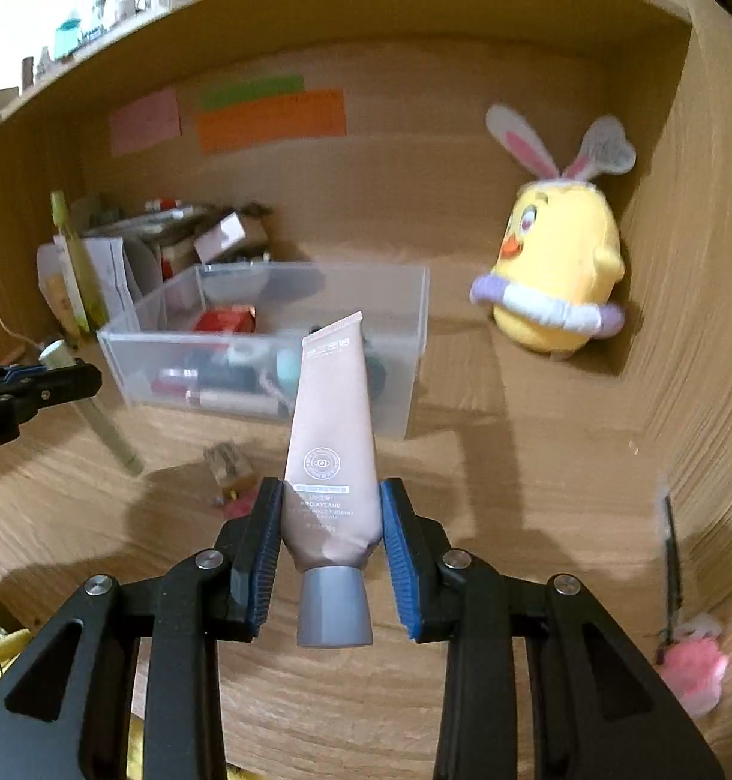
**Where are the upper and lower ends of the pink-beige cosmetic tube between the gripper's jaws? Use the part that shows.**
(335, 311) and (329, 647)

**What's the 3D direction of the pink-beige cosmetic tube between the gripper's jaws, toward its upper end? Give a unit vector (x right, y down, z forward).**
(-0.05, -0.70, 0.72)

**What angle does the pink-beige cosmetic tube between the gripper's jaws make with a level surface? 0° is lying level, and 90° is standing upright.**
8 degrees.

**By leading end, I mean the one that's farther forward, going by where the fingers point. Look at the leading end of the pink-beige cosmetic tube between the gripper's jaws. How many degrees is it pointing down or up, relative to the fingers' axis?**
31 degrees up.

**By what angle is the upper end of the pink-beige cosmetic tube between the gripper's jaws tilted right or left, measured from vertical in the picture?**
1 degree right.

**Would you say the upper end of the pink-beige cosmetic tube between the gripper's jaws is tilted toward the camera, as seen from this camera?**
Nope.

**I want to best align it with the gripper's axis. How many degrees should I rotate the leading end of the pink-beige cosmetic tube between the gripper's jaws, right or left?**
Turn it 2 degrees left.

